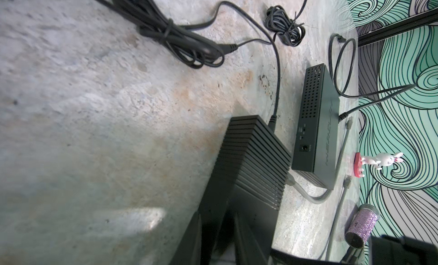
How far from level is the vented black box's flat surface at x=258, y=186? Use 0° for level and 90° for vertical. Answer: 0 deg
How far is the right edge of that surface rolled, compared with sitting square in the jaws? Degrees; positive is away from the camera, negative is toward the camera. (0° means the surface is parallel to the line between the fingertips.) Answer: 39
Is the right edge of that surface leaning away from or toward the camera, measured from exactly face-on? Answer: away
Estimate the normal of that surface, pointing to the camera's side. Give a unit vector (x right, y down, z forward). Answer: [0.66, -0.02, -0.75]
